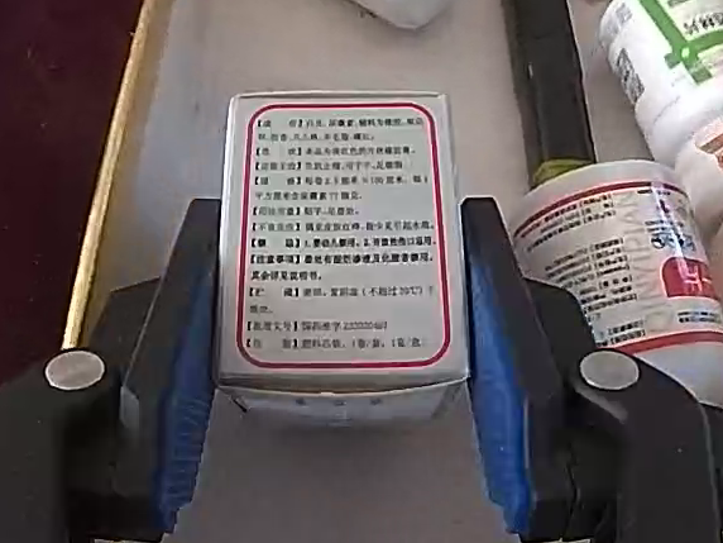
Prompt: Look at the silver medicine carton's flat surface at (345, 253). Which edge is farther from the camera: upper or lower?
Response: Upper

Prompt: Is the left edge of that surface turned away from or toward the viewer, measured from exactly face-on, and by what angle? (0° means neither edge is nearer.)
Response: 0°

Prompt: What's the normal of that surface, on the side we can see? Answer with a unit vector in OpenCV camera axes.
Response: [0.02, -0.38, -0.93]

